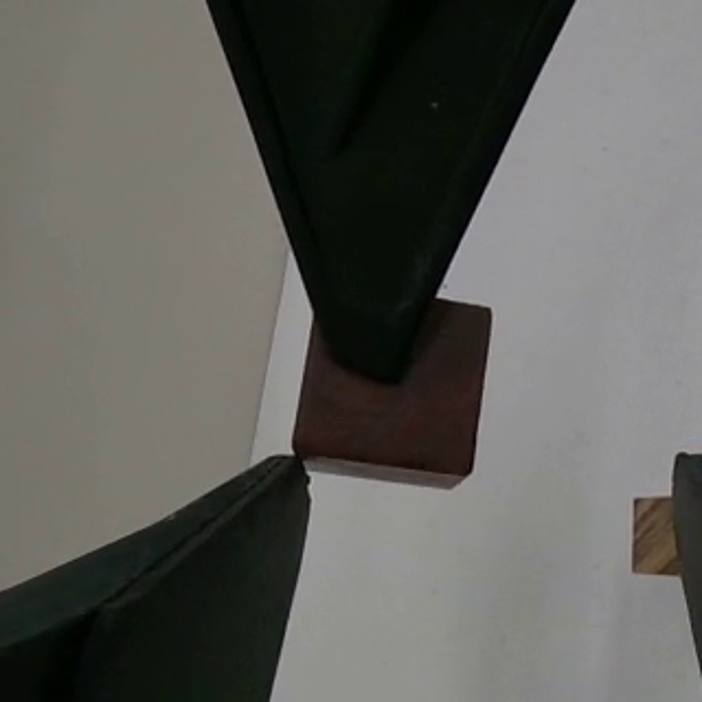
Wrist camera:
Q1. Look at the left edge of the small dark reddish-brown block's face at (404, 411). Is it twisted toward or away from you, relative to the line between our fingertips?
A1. Toward.

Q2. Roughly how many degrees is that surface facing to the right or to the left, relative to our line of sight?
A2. Right by 4 degrees.

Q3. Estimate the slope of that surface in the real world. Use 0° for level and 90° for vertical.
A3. 45 degrees.

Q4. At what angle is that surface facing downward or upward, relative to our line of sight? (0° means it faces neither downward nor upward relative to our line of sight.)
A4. Up by 5 degrees.

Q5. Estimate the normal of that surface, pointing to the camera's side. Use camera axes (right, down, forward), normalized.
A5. [0.01, -0.15, -0.99]

